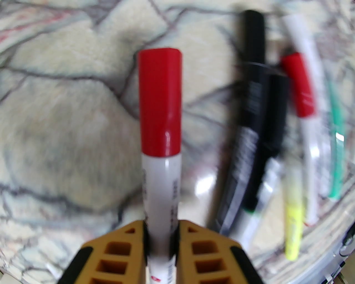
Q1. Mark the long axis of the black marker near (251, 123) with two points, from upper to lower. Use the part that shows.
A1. (255, 10) and (221, 234)

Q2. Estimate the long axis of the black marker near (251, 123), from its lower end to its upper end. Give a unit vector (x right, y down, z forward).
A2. (0.11, -0.96, -0.24)

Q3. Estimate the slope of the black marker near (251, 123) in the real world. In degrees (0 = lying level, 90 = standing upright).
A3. 1 degree.

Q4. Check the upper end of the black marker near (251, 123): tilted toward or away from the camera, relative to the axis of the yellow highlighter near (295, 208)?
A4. Away from the camera.

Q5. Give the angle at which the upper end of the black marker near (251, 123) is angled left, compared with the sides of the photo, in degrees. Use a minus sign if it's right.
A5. -8

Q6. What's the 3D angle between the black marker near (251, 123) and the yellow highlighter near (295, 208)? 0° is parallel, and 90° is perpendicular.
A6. 29 degrees.

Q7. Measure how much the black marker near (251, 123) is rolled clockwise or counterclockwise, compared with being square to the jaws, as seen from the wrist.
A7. Clockwise by 5 degrees.

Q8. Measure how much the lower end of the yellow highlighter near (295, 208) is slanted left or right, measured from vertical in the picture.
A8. Left by 1 degree.

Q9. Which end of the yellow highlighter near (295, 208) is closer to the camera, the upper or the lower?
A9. The upper end.

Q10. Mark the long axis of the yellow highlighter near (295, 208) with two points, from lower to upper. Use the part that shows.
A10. (290, 261) and (291, 154)

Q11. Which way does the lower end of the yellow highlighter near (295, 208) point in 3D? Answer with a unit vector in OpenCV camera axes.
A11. (0.39, 0.89, 0.24)

